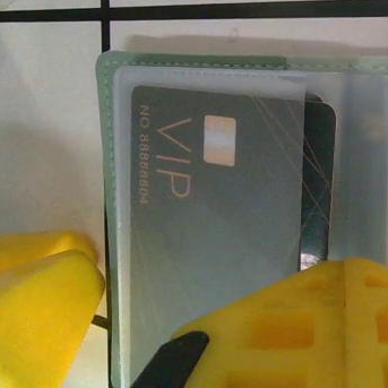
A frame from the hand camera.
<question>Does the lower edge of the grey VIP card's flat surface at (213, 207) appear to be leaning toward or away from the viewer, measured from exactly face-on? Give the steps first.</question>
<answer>Normal (right, down, forward): [-0.64, 0.23, -0.73]
Result: Away from the viewer.</answer>
